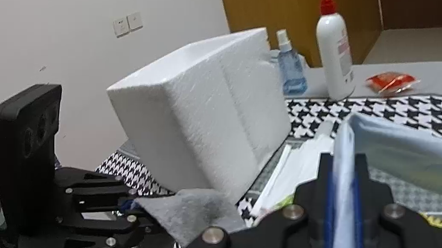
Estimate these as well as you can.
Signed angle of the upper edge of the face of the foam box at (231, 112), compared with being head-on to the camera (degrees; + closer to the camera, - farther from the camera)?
1
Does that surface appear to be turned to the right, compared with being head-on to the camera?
yes
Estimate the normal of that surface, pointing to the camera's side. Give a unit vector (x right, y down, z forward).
[0.70, 0.04, -0.71]
